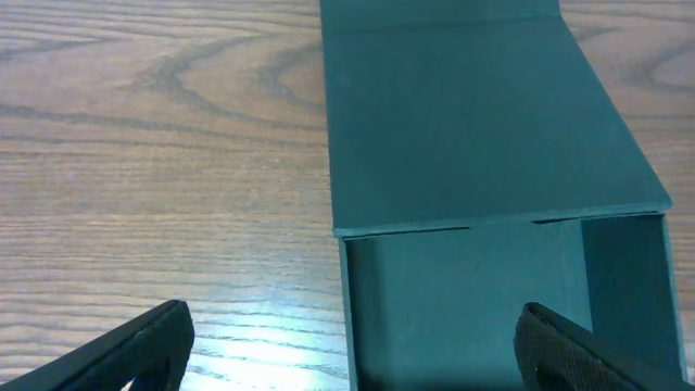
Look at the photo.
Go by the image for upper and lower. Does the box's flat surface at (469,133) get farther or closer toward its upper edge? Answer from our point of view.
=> Farther.
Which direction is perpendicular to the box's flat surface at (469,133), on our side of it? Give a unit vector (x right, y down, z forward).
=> [-0.04, -0.49, -0.87]
